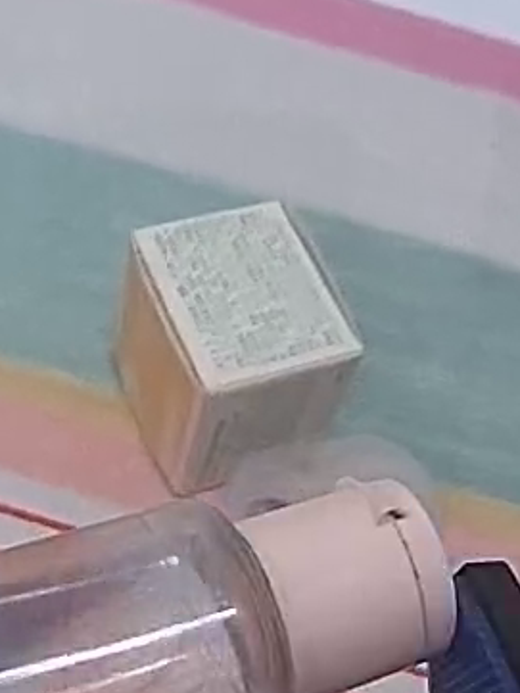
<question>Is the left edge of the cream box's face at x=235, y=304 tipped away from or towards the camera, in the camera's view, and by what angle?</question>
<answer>12° towards</answer>
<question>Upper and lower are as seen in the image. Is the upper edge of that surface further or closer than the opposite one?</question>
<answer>Further</answer>
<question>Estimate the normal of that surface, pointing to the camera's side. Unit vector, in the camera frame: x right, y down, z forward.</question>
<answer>x=0.19, y=-0.56, z=-0.80</answer>
